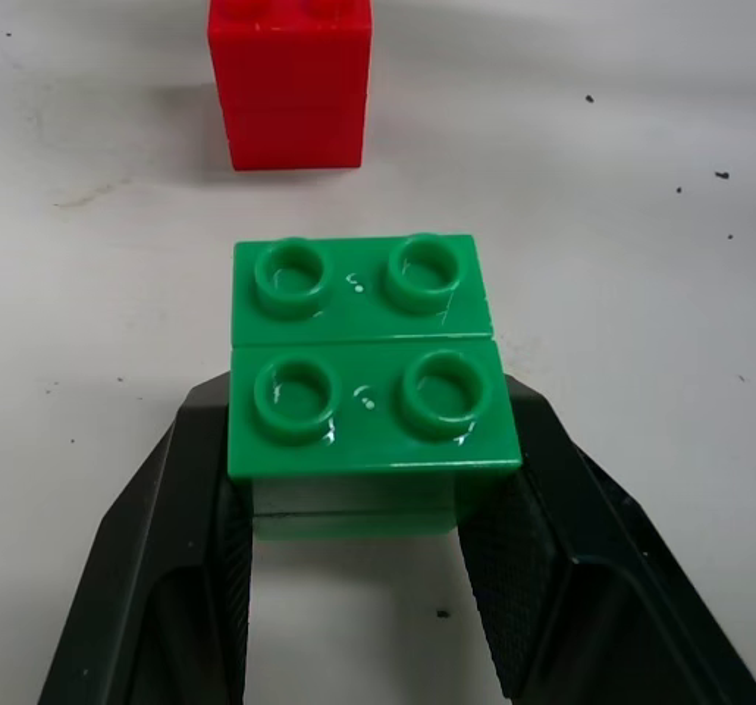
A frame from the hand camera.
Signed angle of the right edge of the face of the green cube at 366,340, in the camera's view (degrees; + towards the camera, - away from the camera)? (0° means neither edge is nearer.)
-5

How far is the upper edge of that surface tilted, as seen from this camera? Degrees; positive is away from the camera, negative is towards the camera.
31

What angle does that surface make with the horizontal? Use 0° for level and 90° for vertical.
4°

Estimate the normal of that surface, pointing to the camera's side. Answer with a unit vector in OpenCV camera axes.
(0.09, -0.49, -0.87)

